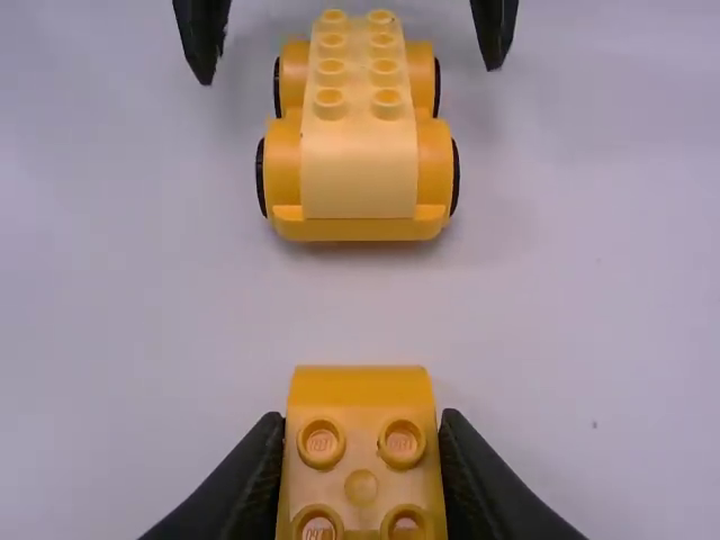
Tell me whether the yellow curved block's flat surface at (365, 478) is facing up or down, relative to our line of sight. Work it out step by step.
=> Normal (right, down, forward): (0.03, -0.56, -0.83)
Result: up
